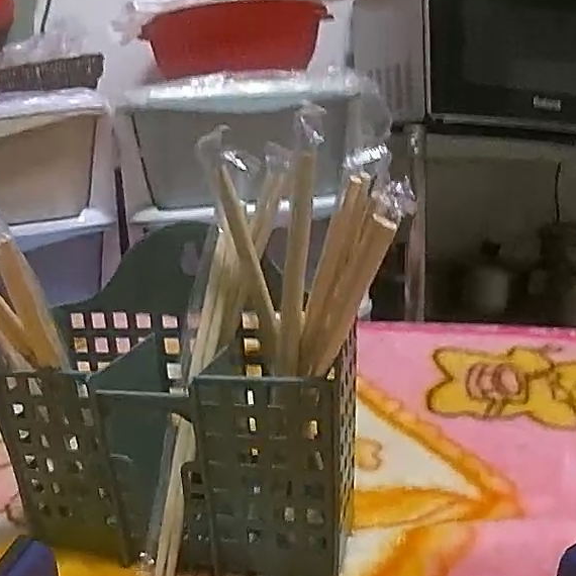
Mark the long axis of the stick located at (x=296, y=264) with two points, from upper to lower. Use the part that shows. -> (x=306, y=151) and (x=286, y=376)
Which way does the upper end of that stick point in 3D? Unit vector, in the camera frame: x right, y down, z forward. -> x=0.08, y=-0.97, z=-0.21
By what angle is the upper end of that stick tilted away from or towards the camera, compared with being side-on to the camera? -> towards the camera by 10°
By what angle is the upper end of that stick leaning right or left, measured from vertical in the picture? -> right by 5°
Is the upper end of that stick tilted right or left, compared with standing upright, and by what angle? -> right by 8°
